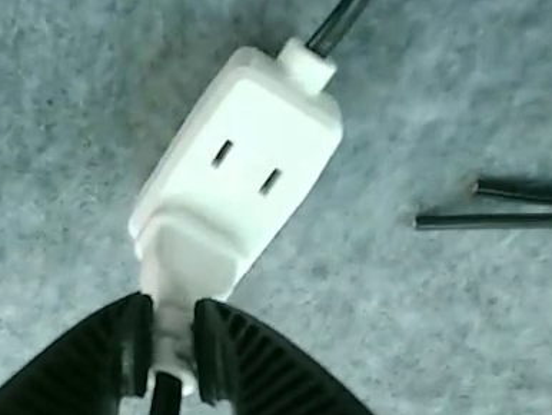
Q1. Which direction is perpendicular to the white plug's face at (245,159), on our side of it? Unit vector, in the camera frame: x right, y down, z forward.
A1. x=-0.09, y=0.41, z=-0.91

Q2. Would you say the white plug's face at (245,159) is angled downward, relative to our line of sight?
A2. yes

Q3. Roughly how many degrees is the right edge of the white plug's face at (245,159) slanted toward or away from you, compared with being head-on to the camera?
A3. 8° toward

